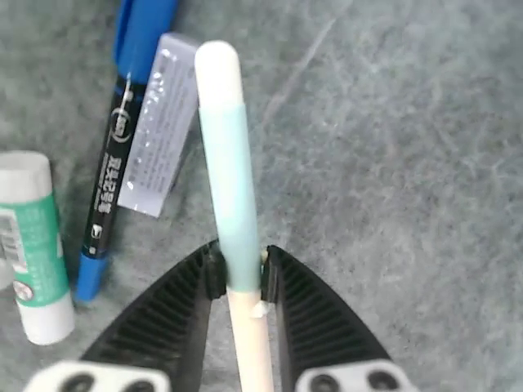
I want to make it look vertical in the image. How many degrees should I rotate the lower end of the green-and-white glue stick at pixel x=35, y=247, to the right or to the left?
turn it to the left by 9°
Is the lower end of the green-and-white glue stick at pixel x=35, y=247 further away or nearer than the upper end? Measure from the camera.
further away
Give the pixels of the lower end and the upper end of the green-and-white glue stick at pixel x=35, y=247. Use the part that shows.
x=51, y=343 and x=21, y=151
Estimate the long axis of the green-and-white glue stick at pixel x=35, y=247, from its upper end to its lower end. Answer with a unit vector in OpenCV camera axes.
x=-0.12, y=0.90, z=0.41
